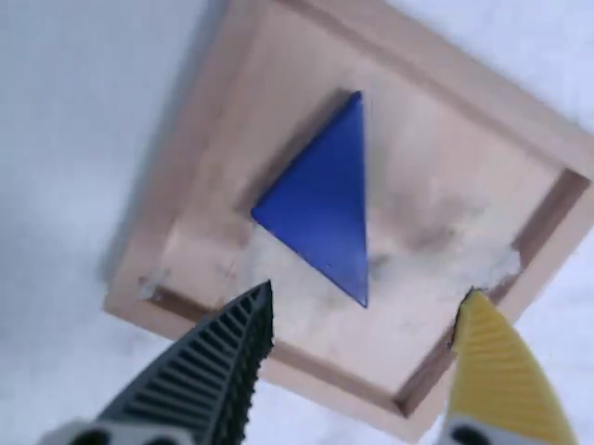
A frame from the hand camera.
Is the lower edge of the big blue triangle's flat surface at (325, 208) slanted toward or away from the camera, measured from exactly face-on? away
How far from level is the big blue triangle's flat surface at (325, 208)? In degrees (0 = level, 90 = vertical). 1°
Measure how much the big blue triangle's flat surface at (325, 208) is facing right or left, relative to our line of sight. 5° right
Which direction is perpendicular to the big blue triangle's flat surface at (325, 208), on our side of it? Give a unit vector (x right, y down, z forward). [0.01, 0.33, -0.94]
